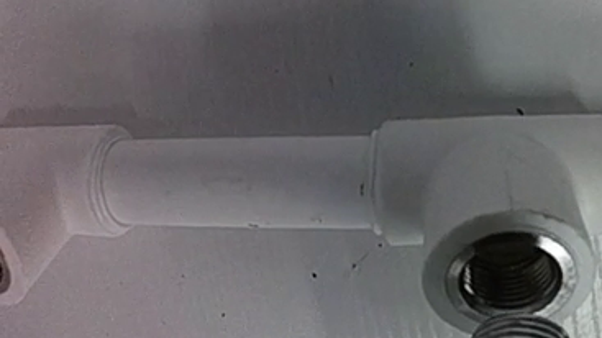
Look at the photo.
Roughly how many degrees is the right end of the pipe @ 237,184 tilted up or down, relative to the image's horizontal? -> 0 deg
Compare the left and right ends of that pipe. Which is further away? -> left
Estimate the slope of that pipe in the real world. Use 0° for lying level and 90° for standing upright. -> 0 deg
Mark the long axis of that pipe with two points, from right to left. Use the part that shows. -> 372,183 and 102,184
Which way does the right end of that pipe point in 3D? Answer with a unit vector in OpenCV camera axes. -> [0.96, -0.01, -0.29]
